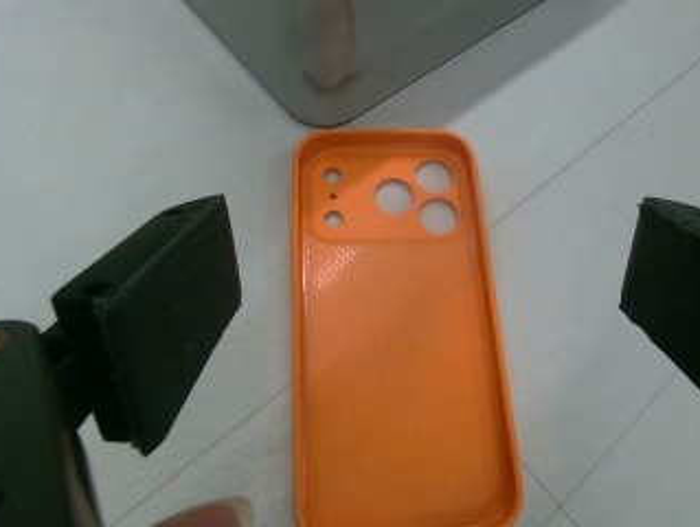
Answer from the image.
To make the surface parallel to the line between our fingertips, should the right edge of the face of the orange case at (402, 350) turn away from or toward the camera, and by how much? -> Turn it toward the camera by 6 deg.
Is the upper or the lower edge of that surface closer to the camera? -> Lower.
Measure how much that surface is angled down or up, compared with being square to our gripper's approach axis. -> Up by 39 deg.
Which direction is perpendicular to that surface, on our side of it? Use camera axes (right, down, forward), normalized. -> [0.02, -0.36, -0.93]
